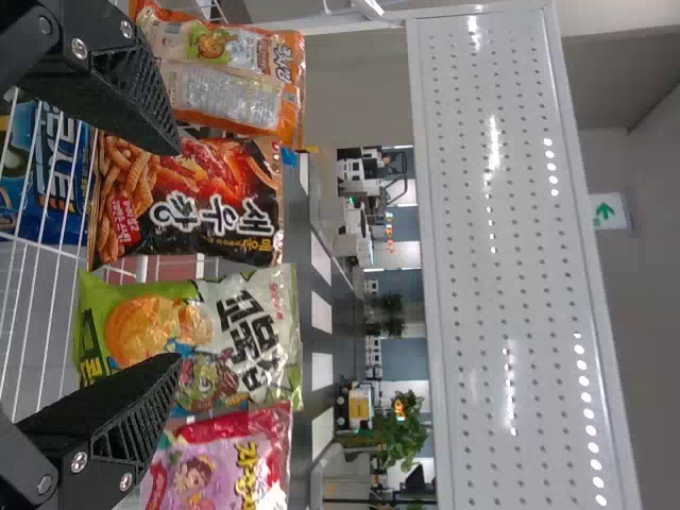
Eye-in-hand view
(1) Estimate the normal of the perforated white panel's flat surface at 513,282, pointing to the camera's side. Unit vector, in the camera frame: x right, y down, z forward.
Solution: [-0.12, -0.23, -0.97]
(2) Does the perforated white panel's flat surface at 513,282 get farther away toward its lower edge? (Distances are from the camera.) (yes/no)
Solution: no
